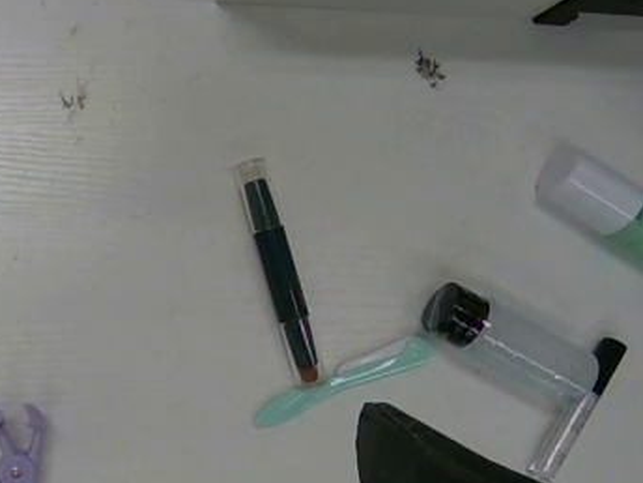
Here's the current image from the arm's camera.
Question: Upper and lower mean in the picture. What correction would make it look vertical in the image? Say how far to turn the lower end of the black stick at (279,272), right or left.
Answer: Turn it 17 deg left

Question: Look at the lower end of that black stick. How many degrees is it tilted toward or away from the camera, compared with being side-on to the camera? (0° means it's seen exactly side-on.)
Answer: 1 deg away

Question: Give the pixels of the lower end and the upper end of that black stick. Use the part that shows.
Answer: (312,383) and (246,161)

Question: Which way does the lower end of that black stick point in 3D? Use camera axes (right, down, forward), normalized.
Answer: [0.29, 0.96, -0.01]

